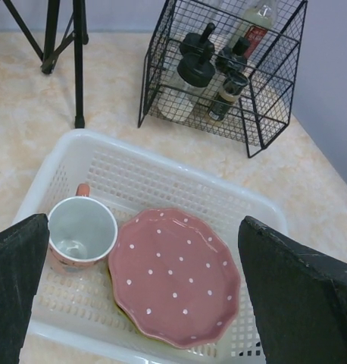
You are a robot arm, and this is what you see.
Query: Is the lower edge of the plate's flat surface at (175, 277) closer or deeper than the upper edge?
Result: closer
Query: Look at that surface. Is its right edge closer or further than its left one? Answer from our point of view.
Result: further
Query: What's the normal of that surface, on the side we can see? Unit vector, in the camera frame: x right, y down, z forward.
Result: x=0.40, y=-0.55, z=-0.73
